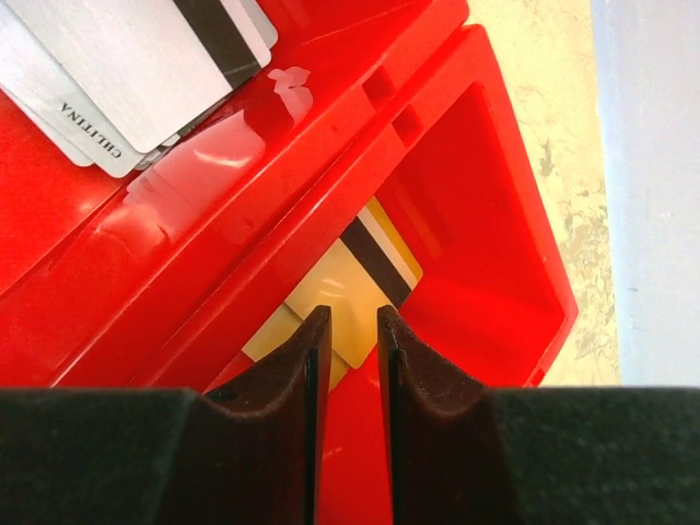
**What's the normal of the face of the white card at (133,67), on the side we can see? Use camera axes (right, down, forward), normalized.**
(0.55, 0.21, -0.80)

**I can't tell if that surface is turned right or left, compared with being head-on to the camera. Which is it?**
Right.

